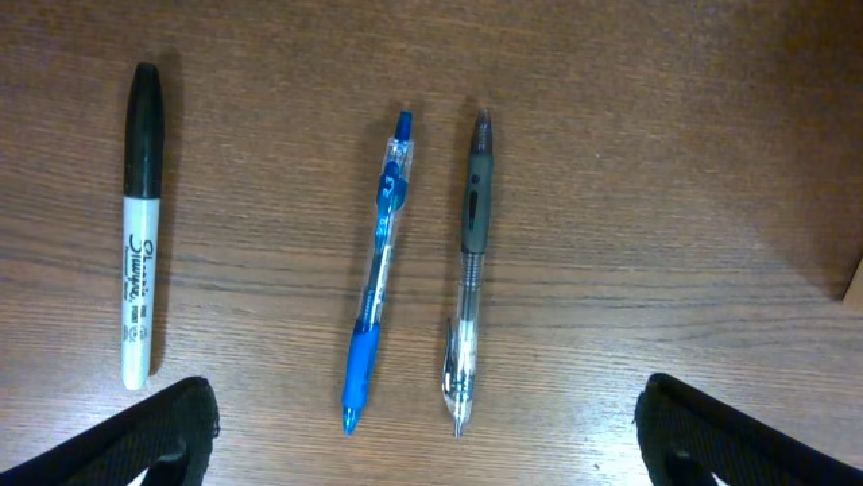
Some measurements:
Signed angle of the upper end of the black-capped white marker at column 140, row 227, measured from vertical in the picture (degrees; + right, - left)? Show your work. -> Ends: upper column 145, row 63; lower column 136, row 389
Result: 2
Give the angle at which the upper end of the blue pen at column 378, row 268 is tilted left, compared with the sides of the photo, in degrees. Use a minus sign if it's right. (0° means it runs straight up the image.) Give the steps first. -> Ends: upper column 407, row 111; lower column 348, row 434
Result: -10
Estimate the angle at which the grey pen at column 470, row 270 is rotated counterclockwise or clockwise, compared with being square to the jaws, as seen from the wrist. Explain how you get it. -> Ends: upper column 485, row 110; lower column 453, row 436
Axis, lower to upper (right, down, forward): x=0.07, y=-0.97, z=-0.24
Fingers: x=0.01, y=-0.44, z=0.90
Result: Clockwise by 4 degrees
